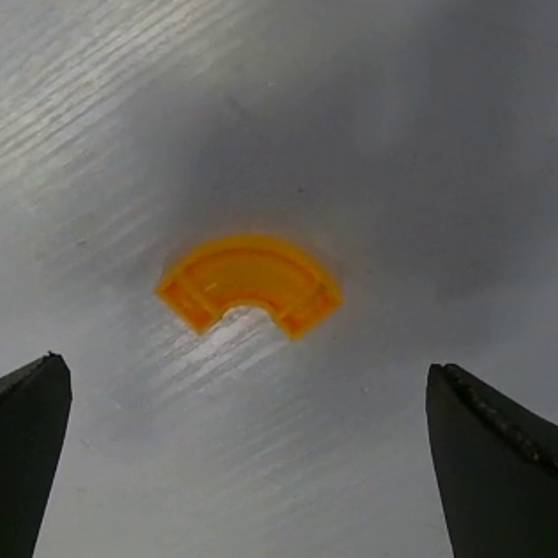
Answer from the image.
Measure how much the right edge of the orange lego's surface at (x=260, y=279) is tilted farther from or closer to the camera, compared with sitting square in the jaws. 1 degree farther from the camera
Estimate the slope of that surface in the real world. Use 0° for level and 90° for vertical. 7 degrees
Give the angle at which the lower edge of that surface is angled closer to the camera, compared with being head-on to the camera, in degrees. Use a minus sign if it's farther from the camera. -16
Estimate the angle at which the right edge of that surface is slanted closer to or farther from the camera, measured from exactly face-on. 1 degree closer to the camera
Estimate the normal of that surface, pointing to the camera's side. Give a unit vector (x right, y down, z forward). x=0.01, y=0.28, z=-0.96
